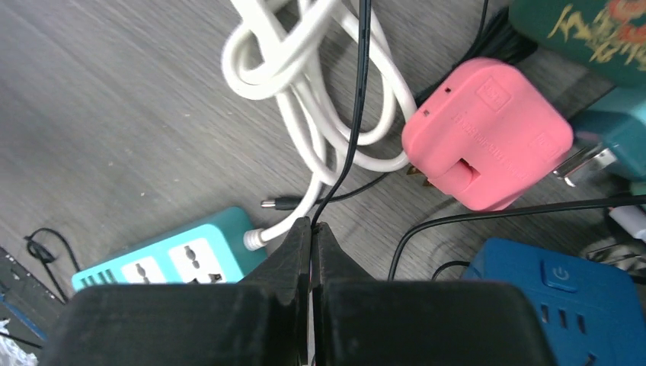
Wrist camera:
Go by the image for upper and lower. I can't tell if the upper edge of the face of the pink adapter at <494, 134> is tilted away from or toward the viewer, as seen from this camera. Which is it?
Toward the viewer

